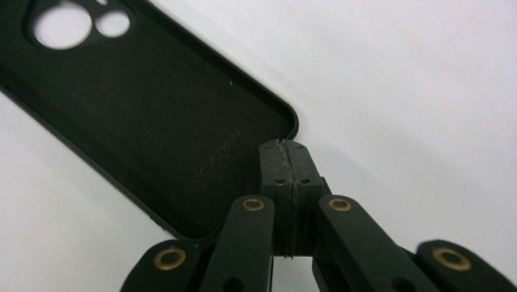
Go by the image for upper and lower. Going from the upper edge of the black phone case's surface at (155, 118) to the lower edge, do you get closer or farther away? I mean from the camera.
closer
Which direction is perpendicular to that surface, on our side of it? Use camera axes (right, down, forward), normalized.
[0.08, -0.28, -0.96]
